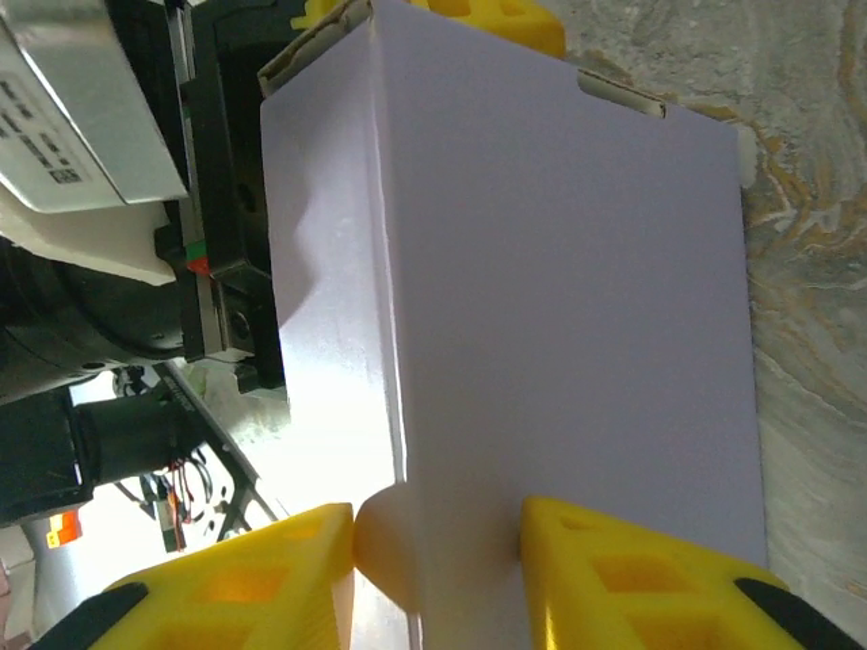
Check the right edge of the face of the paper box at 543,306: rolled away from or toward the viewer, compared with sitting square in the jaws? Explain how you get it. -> Normal (right, down, forward): (0.64, -0.02, -0.77)
Line between the fingertips: (1.00, -0.02, -0.01)
Result: away
